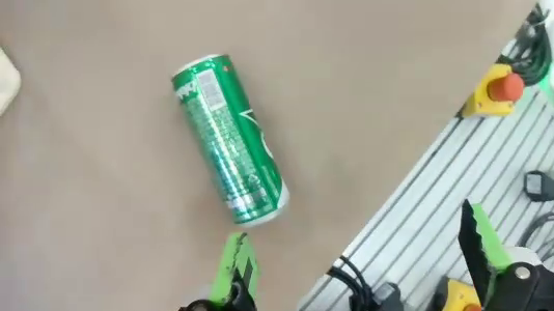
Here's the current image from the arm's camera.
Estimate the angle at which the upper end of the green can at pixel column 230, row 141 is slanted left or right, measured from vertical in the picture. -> Left by 25 degrees
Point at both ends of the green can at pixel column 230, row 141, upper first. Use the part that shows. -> column 195, row 60 and column 269, row 220
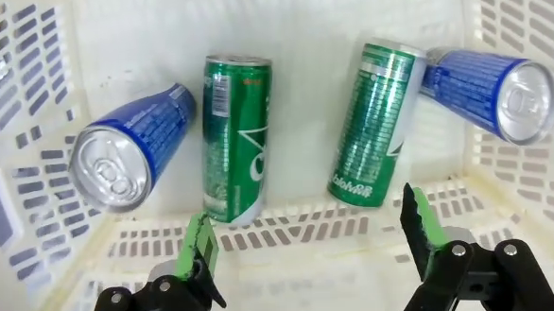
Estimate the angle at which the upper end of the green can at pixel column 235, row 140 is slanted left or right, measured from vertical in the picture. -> Right by 3 degrees
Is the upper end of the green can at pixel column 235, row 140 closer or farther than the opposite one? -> Closer
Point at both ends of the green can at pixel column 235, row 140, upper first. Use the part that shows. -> column 240, row 55 and column 231, row 225
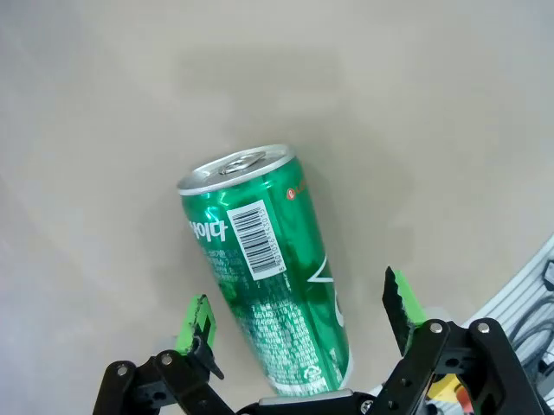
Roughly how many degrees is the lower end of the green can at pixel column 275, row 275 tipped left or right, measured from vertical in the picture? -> Right by 22 degrees
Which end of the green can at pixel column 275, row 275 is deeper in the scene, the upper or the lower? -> The lower end
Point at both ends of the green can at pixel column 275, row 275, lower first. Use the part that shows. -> column 324, row 394 and column 229, row 155
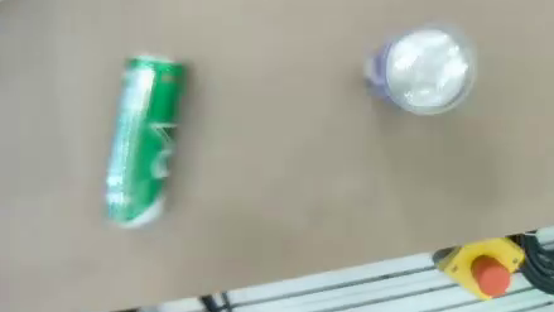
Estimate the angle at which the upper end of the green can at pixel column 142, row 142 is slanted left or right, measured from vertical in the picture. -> Right by 7 degrees
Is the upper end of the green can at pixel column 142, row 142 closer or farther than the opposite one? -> Closer
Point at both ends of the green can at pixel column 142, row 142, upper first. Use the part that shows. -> column 156, row 57 and column 135, row 227
